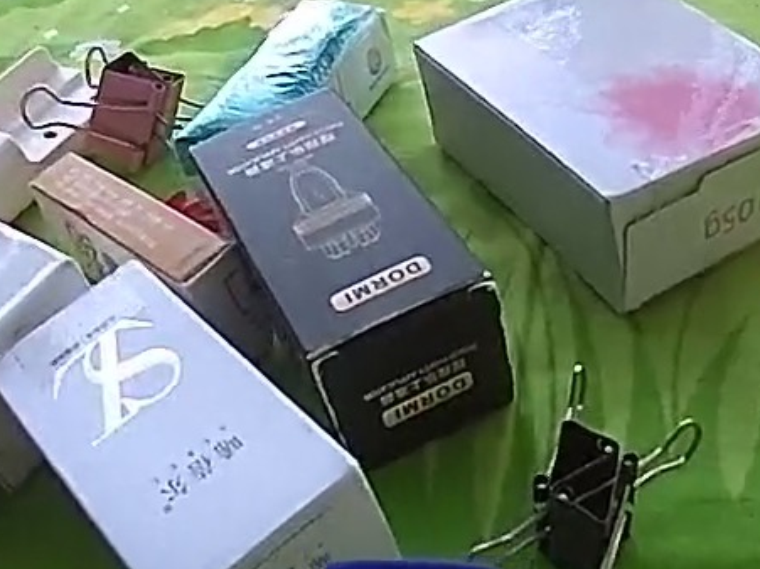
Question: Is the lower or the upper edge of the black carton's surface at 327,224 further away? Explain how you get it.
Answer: Normal (right, down, forward): x=-0.21, y=-0.70, z=-0.68
Result: upper

